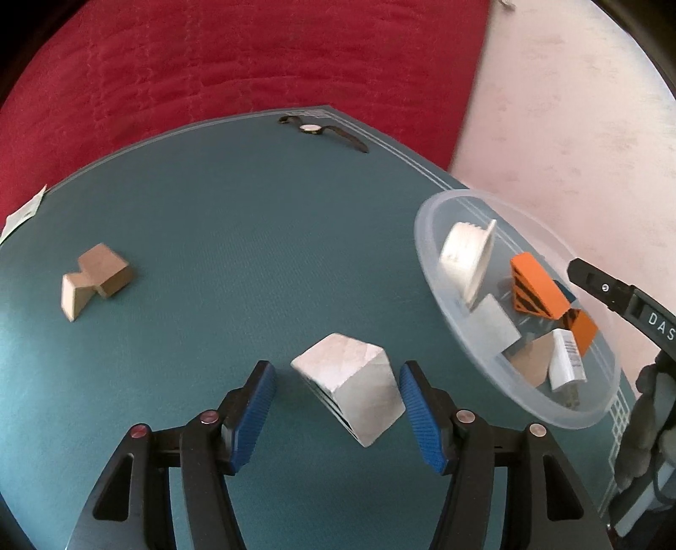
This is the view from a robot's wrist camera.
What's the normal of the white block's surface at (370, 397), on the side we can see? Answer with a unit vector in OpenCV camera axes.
(0.47, 0.10, -0.87)
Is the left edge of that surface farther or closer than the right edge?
closer
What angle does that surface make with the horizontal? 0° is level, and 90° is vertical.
50°
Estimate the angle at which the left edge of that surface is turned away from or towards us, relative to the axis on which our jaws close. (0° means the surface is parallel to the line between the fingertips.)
28° towards
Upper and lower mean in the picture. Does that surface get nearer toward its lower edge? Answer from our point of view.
nope
